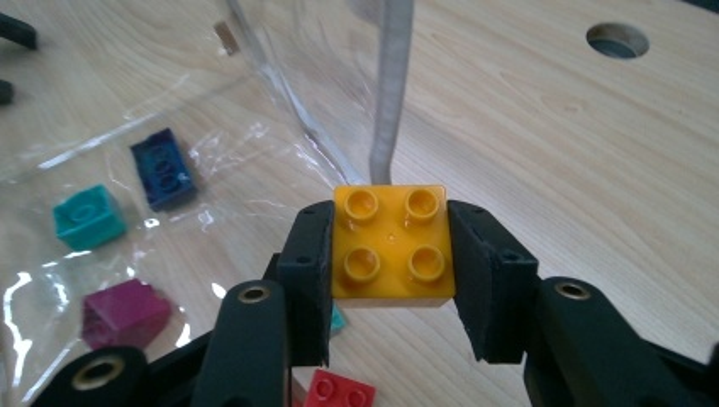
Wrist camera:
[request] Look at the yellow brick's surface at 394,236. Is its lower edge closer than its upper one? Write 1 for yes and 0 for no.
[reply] 1
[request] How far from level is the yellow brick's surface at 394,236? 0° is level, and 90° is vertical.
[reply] 11 degrees
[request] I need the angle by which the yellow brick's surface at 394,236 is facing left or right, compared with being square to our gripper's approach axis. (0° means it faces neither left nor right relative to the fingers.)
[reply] Left by 3 degrees
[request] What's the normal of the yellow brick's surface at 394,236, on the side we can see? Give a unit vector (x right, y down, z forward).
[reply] [-0.03, -0.34, -0.94]
